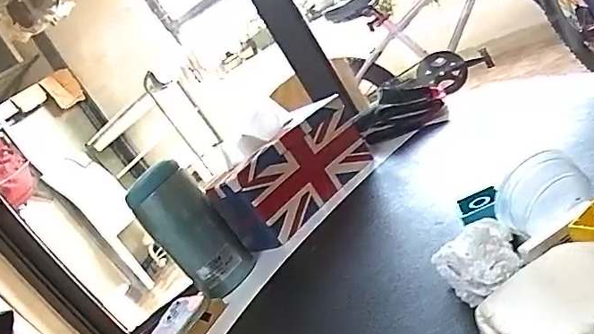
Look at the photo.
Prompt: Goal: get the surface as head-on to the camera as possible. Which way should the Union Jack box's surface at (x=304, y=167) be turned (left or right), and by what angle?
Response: turn it left by 34 degrees

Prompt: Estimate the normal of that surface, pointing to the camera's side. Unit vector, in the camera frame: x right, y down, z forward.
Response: x=0.55, y=-0.15, z=-0.82

